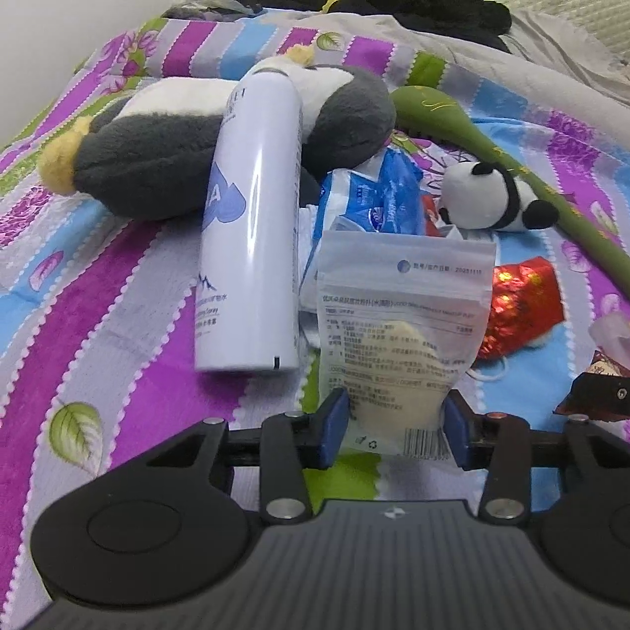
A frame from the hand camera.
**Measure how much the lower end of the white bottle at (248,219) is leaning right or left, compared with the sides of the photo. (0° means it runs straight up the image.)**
5 degrees left

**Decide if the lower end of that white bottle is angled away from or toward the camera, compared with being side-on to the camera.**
toward the camera

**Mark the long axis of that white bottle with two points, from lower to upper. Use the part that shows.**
(244,371) and (269,69)

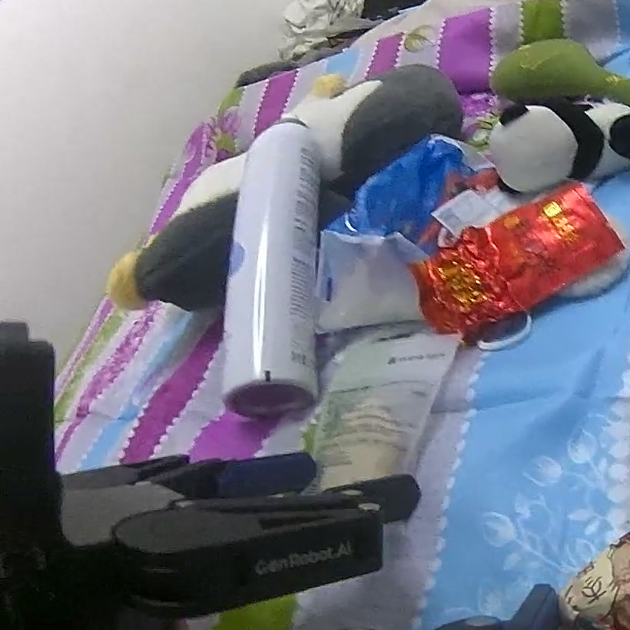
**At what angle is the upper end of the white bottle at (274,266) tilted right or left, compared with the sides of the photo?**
5 degrees right

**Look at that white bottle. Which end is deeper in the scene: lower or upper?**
the upper end

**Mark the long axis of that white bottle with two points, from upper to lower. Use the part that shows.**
(295,118) and (270,417)

